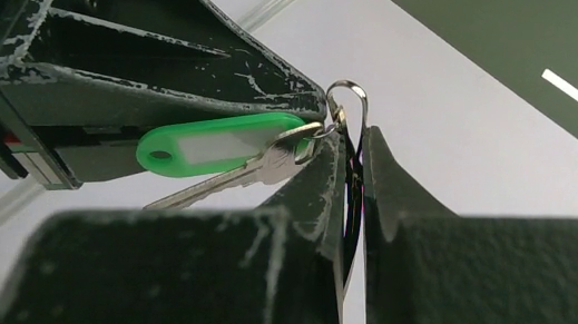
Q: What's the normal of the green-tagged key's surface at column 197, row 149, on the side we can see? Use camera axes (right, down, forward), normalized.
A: [0.01, 0.84, -0.54]
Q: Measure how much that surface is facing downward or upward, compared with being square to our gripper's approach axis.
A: Up by 4 degrees.
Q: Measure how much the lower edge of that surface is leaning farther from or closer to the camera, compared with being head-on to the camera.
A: Farther by 56 degrees.
